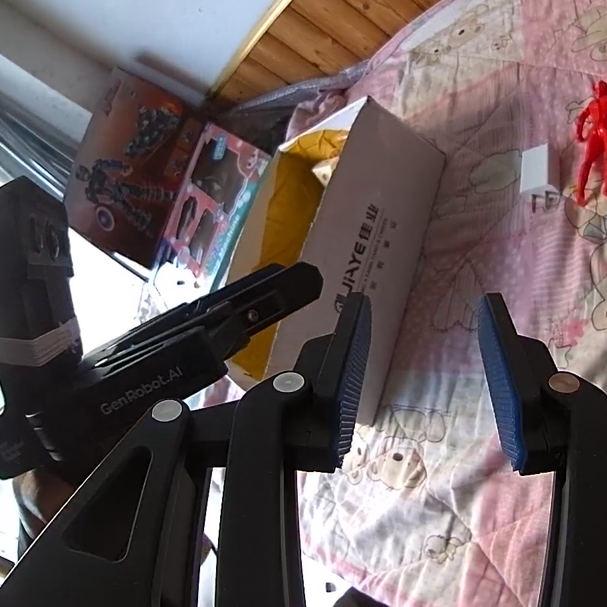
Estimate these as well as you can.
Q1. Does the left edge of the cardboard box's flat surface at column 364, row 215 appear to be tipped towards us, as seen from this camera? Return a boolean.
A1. True

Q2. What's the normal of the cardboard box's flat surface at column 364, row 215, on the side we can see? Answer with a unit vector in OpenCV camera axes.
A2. [0.43, 0.07, -0.90]

